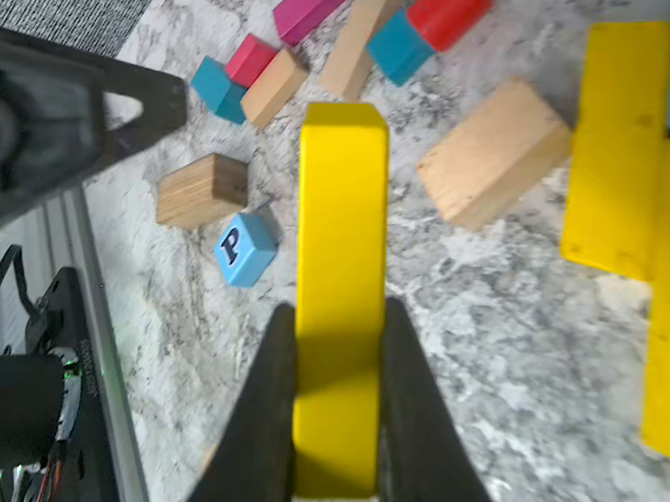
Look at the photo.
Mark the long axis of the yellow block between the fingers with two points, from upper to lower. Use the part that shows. (345,103) and (334,499)
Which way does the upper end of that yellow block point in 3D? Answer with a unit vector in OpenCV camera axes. [0.03, -0.96, -0.29]
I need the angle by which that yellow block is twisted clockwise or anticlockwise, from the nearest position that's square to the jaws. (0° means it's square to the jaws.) Clockwise by 1°
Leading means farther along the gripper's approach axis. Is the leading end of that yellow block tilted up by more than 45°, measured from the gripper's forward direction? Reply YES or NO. YES
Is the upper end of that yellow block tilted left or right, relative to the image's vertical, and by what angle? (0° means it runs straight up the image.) Right by 2°
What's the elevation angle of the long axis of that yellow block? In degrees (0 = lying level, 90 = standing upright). 19°
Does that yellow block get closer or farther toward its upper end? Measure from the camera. Closer
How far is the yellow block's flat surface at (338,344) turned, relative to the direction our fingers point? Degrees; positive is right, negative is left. 0
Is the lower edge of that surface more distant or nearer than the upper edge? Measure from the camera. More distant
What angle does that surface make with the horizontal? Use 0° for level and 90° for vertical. 46°
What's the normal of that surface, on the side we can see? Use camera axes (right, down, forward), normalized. [-0.01, 0.29, -0.96]
